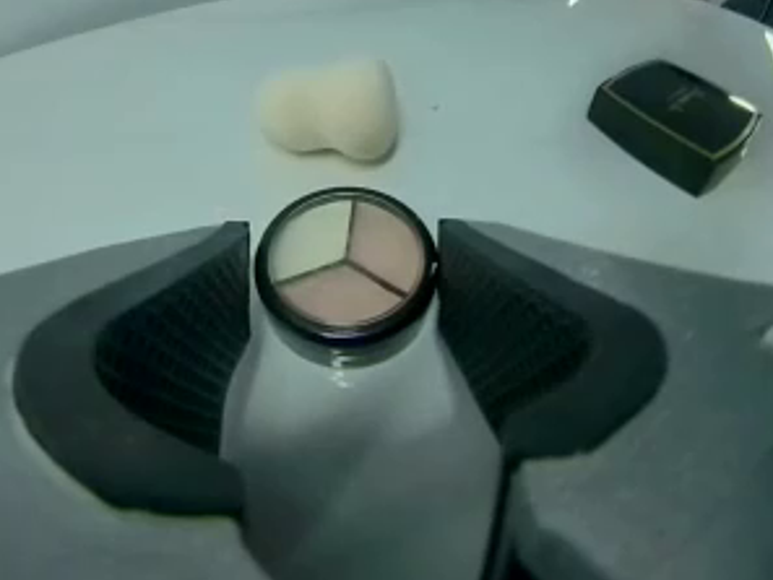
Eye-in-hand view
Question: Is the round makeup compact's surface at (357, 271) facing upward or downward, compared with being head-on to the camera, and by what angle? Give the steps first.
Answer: Normal (right, down, forward): x=0.05, y=-0.22, z=-0.97
Result: 15° up

